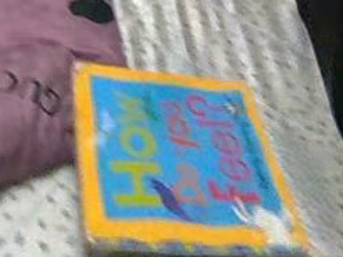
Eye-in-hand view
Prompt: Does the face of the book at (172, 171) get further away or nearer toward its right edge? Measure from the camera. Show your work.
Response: Normal (right, down, forward): x=0.37, y=-0.57, z=-0.74
Result: Further away

